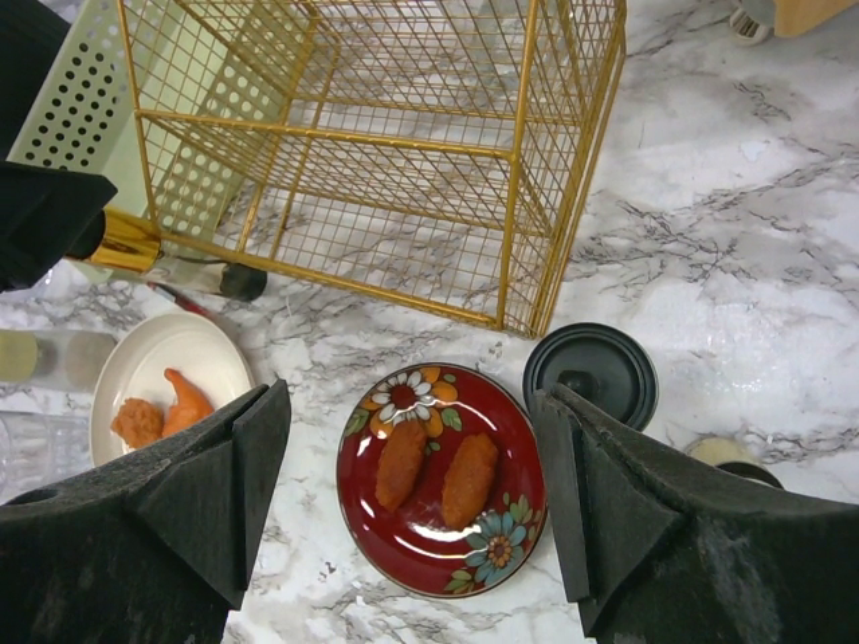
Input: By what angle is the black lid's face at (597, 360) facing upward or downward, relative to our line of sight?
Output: 5 deg upward
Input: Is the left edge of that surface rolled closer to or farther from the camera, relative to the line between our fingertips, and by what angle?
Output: 22 deg farther from the camera
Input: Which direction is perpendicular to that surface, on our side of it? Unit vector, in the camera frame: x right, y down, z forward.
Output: x=-0.39, y=-0.16, z=-0.91
